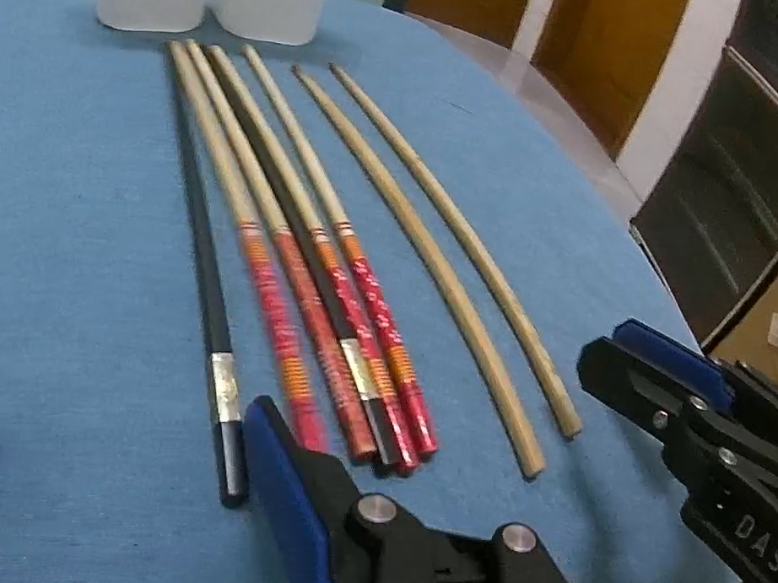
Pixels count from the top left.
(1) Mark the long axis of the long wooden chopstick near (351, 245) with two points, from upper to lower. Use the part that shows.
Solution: (245, 45) and (429, 456)
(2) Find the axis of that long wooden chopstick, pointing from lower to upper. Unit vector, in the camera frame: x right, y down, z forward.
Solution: (-0.35, -0.76, 0.54)
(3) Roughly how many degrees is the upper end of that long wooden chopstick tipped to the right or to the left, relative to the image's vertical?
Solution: left by 24 deg
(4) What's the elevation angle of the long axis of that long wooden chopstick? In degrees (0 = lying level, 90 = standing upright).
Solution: 1 deg
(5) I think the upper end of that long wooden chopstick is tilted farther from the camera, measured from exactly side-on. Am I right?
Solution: yep
